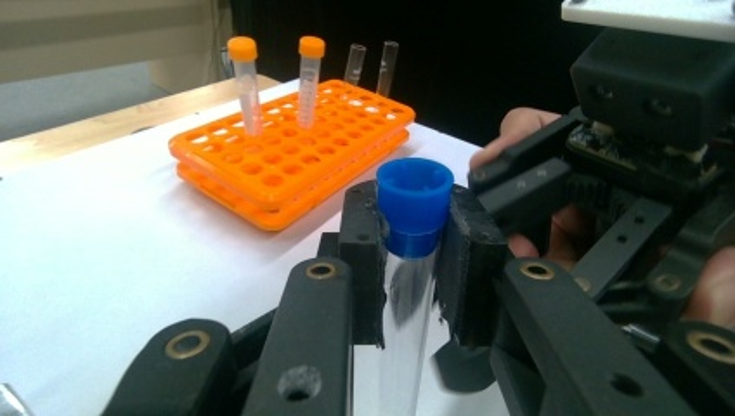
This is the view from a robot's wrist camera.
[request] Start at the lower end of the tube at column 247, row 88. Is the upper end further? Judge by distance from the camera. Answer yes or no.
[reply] No.
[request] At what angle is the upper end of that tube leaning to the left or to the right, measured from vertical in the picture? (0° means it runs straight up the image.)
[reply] 9 degrees left.
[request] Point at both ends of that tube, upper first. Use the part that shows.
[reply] column 240, row 37 and column 255, row 136
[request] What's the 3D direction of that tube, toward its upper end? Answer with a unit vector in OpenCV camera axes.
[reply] [0.10, -0.65, -0.75]
